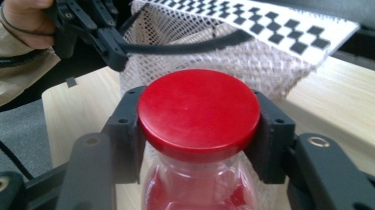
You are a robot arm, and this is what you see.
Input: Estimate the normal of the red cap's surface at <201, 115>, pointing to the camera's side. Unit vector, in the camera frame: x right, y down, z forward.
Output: (0.02, -0.77, -0.64)
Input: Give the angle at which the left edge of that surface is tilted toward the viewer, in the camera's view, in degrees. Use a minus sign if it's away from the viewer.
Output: 5
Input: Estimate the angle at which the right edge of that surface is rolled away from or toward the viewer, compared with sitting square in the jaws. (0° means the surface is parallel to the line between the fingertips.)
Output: 2° toward the viewer
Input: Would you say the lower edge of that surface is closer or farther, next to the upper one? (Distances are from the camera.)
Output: closer
